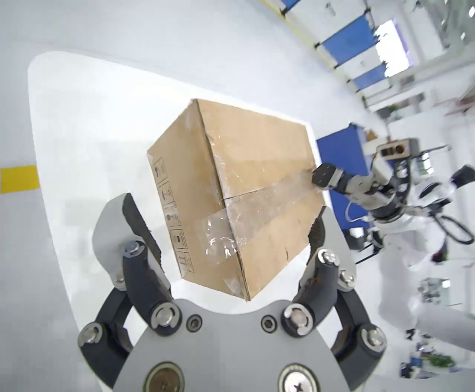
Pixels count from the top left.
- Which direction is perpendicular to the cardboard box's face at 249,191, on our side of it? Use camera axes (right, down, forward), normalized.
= x=0.70, y=-0.18, z=-0.69
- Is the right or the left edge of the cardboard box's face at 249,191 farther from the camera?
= Right
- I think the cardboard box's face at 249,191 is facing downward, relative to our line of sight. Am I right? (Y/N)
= N
